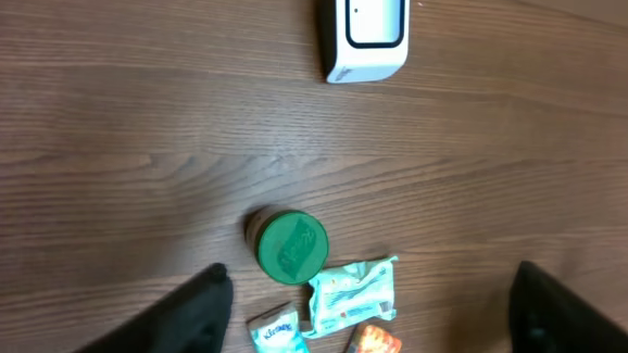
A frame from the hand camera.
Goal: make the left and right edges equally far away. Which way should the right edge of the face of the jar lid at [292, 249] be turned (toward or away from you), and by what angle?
turn it 15 degrees toward me
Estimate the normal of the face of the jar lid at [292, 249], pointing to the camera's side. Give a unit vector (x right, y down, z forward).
x=0.31, y=-0.01, z=-0.95
